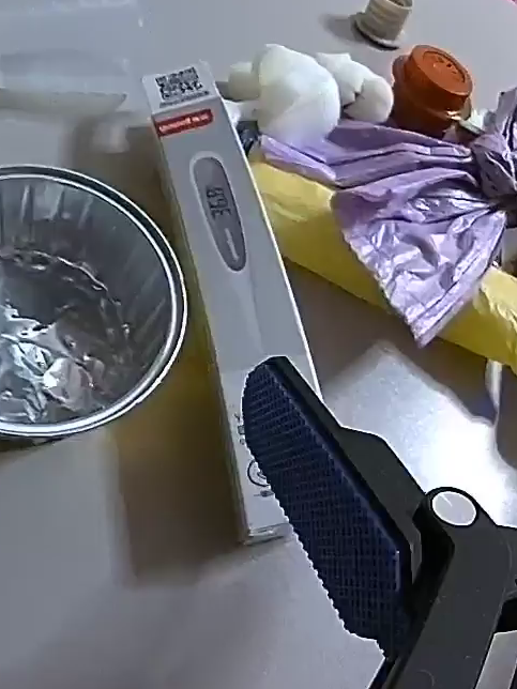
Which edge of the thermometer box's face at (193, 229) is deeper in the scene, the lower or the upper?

Upper.

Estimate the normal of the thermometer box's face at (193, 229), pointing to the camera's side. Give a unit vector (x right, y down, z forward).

[0.01, -0.36, -0.93]

